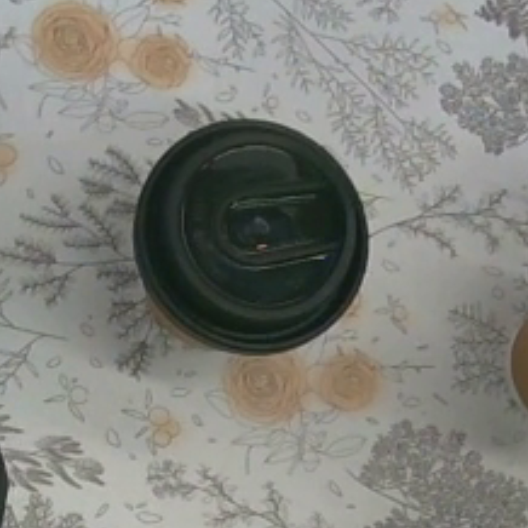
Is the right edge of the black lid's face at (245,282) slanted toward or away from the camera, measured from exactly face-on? Away from the camera.
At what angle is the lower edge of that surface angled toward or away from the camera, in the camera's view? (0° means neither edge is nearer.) 12° toward the camera.
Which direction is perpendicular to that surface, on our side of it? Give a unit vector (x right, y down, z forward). x=0.22, y=-0.23, z=-0.95
